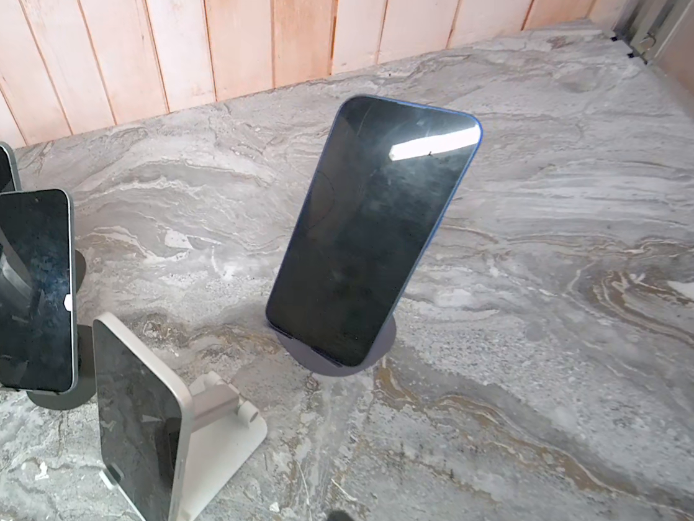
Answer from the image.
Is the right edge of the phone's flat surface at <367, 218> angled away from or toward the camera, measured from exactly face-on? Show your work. Normal (right, down, forward): [-0.26, 0.15, -0.95]
Result: Toward the camera.
